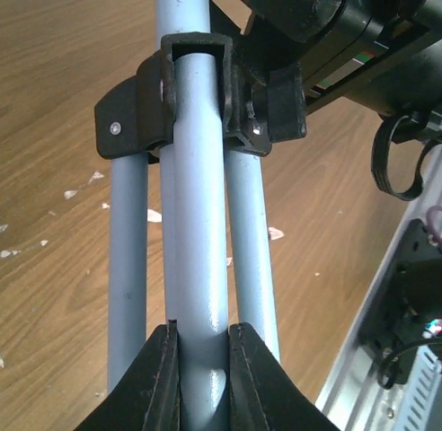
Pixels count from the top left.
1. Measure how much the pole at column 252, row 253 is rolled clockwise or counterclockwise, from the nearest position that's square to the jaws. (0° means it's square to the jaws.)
5 degrees counterclockwise
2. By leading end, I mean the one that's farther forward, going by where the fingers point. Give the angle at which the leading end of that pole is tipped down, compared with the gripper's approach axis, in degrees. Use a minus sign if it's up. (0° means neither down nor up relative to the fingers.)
-56
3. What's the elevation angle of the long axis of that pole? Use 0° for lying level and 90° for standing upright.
6 degrees
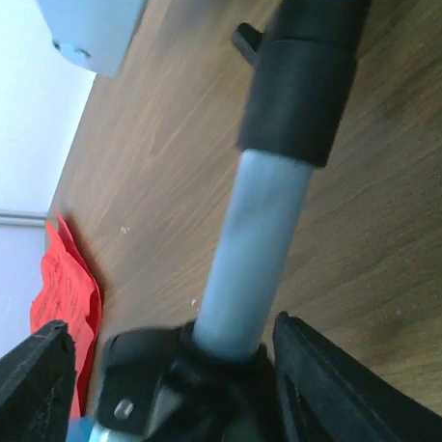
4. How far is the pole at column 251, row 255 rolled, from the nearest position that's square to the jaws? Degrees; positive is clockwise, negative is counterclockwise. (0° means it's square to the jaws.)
16
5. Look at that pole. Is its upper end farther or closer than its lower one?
closer
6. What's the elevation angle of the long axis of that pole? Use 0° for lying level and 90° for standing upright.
5 degrees
